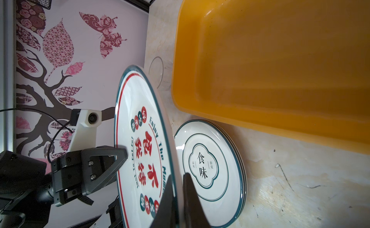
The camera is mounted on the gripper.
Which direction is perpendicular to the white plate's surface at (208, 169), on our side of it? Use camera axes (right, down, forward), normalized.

x=-0.76, y=-0.01, z=-0.65

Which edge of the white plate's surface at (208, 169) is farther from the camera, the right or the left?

the left edge

